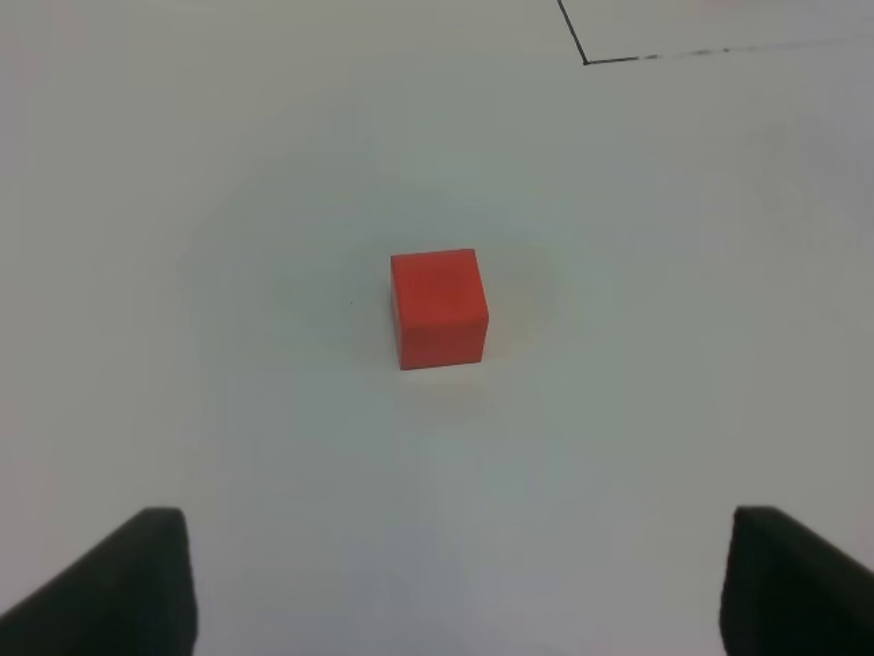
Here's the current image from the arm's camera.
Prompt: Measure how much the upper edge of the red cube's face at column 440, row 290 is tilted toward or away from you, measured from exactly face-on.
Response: away by 27 degrees

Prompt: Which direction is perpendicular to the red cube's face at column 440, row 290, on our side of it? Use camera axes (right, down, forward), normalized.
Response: [-0.02, -0.41, -0.91]

